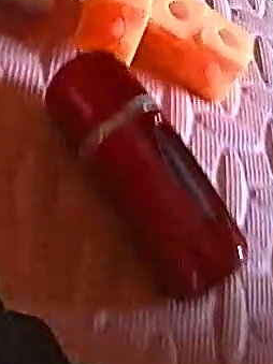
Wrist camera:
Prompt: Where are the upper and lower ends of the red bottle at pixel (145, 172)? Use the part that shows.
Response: (68, 61) and (216, 285)

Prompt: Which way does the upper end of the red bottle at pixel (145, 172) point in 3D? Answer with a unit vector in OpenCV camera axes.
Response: x=-0.57, y=-0.81, z=0.11

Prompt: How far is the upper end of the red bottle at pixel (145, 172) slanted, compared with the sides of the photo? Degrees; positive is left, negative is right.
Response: 33

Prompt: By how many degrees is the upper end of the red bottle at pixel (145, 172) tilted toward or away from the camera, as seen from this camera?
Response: away by 7°

